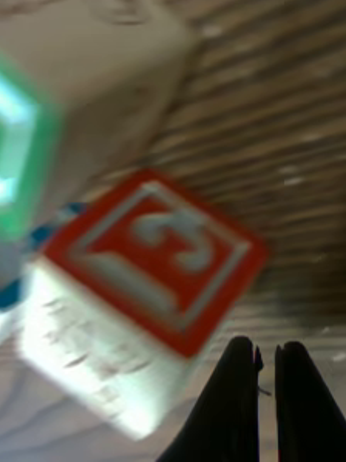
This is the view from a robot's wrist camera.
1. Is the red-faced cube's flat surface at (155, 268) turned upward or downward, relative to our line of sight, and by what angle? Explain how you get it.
Normal (right, down, forward): [0.26, -0.56, -0.79]
Result: 31 degrees up.
